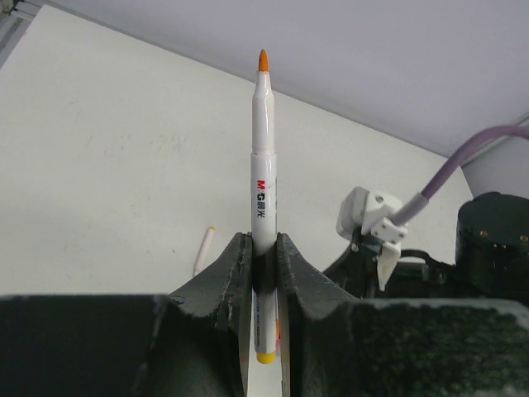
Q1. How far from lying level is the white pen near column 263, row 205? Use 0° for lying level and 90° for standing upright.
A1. 40 degrees

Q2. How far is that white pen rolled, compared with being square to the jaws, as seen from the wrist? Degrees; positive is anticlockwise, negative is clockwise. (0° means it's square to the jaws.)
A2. 0

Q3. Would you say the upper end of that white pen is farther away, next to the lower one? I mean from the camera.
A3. no

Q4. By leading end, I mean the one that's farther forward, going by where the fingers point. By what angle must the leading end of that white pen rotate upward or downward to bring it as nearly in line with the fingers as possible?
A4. turn it down by 53 degrees

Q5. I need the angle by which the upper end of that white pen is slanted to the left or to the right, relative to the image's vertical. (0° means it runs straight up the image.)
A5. 0 degrees

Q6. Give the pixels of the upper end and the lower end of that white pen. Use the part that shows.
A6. column 263, row 50 and column 263, row 363

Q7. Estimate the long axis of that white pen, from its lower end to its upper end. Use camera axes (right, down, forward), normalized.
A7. x=0.00, y=-0.98, z=-0.21

